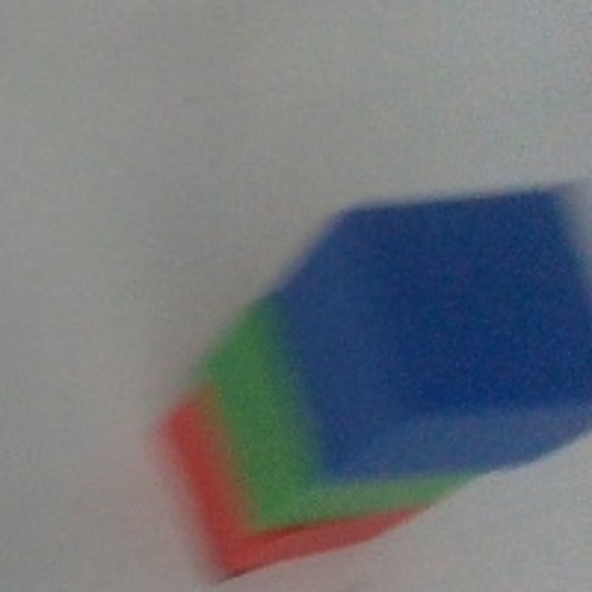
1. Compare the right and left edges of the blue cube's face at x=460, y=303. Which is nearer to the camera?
Left
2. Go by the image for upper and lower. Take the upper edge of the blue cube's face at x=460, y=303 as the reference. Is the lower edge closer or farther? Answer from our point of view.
Closer
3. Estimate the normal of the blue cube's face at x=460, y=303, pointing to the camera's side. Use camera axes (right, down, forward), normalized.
[0.33, -0.35, -0.88]
